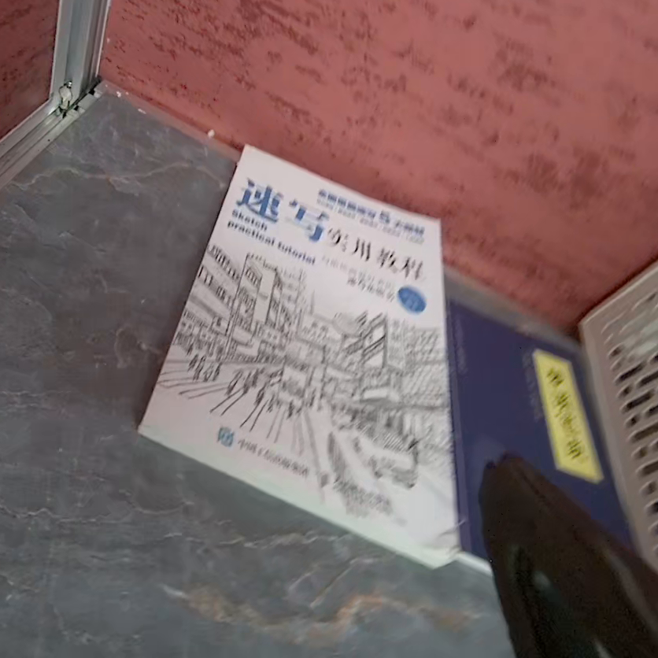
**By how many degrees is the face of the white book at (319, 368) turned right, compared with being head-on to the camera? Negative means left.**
27

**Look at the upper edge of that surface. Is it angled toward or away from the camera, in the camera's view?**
away from the camera

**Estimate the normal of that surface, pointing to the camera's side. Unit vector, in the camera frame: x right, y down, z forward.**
(0.42, -0.51, -0.75)

